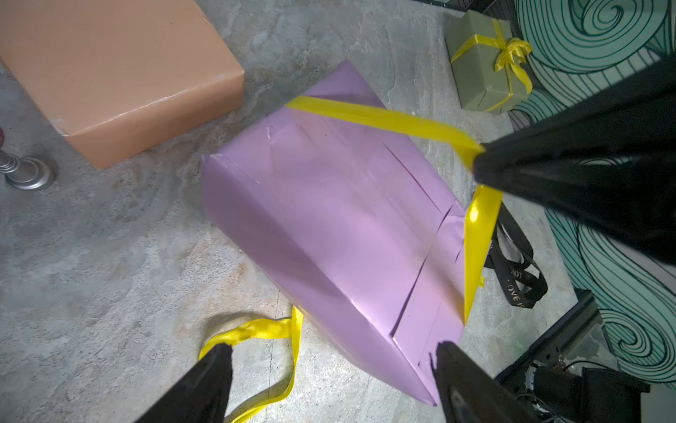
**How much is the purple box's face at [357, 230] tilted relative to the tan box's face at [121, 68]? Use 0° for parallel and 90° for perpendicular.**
3°

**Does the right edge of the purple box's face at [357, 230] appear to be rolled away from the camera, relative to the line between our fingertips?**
yes

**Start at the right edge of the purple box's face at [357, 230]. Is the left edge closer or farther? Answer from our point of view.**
closer

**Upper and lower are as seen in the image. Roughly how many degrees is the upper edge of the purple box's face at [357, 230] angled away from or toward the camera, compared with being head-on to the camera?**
away by 15°

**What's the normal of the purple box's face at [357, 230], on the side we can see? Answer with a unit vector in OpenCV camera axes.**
(0.45, -0.28, -0.85)

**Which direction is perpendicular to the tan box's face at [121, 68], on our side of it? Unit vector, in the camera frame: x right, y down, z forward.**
(0.43, -0.24, -0.87)

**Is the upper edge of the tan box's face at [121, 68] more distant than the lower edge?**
yes

